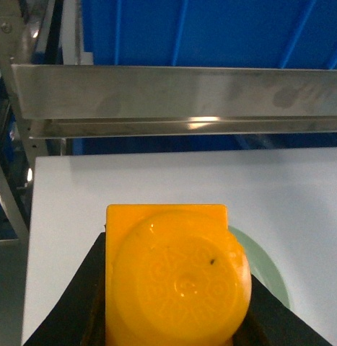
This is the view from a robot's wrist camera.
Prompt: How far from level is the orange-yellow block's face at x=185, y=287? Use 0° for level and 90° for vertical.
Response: 23°.

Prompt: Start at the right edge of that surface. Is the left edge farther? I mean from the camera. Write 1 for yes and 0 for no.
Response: 0

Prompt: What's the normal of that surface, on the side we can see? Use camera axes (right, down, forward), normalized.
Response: [0.14, -0.27, -0.95]

